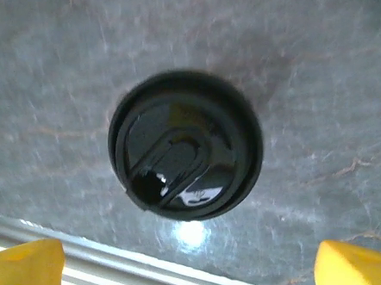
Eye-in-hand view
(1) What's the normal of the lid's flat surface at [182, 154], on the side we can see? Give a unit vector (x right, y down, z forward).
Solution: (-0.18, 0.17, -0.97)
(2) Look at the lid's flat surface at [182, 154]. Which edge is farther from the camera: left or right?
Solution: The left edge
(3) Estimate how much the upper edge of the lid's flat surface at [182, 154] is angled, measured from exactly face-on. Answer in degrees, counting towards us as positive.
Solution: 12
